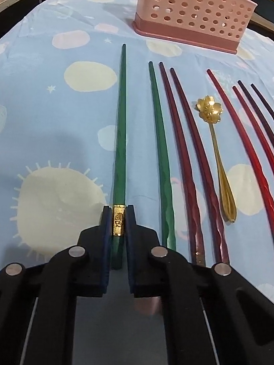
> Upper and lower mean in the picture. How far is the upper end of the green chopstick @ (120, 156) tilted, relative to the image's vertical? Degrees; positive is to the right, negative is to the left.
2
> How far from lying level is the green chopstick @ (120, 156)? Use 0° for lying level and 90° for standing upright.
1°
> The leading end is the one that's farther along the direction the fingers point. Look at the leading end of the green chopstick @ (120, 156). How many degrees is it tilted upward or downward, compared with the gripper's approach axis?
upward by 43°
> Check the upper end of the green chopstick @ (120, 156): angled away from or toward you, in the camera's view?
away from me
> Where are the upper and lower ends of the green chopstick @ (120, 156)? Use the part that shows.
(123, 44) and (117, 269)
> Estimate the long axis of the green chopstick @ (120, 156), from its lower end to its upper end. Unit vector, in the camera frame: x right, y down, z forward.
x=-0.01, y=-0.91, z=0.42
